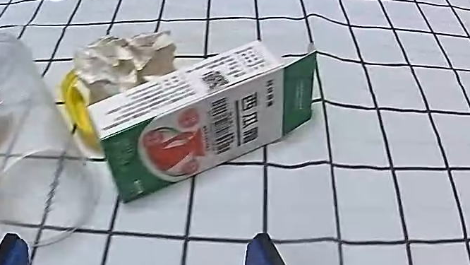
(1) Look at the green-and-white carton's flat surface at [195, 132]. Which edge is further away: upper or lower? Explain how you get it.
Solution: Normal (right, down, forward): (0.49, 0.58, -0.65)
Result: Lower.
